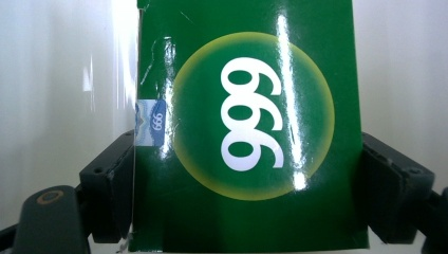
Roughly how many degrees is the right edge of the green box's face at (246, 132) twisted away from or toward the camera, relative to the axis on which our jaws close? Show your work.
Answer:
Normal (right, down, forward): [0.03, -0.05, -1.00]
Line between the fingertips: [1.00, 0.01, 0.01]
Result: away from the camera by 1°
